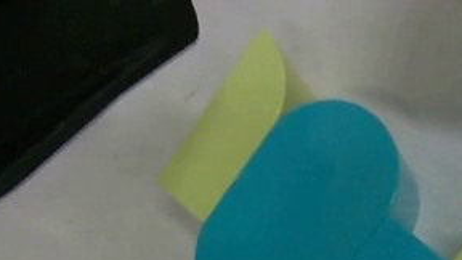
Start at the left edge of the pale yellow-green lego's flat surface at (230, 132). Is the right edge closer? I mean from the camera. Yes.
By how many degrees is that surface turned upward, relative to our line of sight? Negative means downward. 19
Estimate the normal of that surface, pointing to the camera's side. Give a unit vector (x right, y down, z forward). x=-0.43, y=-0.30, z=-0.85
